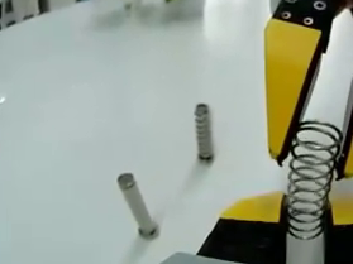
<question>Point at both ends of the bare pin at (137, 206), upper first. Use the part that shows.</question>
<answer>(123, 173) and (153, 238)</answer>
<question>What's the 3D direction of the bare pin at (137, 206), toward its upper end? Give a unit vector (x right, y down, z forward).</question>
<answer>(-0.10, -0.79, -0.60)</answer>
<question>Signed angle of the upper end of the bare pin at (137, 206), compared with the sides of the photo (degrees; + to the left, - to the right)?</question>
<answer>24</answer>
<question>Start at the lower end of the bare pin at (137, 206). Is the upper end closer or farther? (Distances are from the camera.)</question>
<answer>Closer.</answer>
